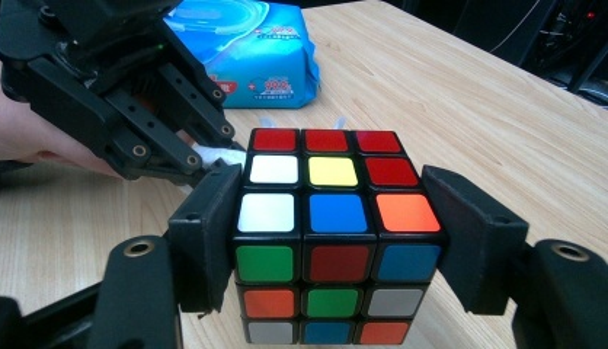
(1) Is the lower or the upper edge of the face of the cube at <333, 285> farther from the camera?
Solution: Lower.
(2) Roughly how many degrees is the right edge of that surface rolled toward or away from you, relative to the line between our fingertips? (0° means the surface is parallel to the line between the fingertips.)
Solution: Away by 2°.
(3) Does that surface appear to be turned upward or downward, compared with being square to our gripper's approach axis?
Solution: Down.
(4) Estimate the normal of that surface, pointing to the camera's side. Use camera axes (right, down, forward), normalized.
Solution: x=0.04, y=0.58, z=-0.82
